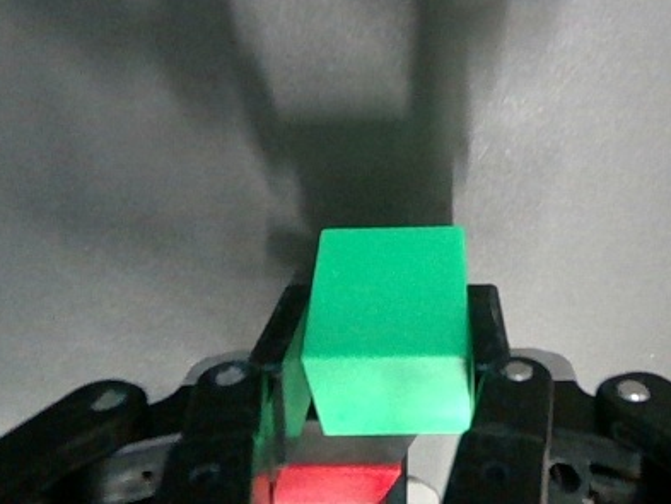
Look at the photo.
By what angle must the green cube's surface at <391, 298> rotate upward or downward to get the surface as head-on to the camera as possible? turn it 34° down
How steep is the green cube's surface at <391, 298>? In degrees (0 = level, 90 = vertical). 89°
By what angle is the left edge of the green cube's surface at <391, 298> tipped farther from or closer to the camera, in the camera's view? 4° farther
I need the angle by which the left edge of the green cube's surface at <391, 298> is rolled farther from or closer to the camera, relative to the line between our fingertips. 1° closer
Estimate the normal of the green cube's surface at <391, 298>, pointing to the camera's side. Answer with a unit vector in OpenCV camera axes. [-0.11, -0.62, -0.78]
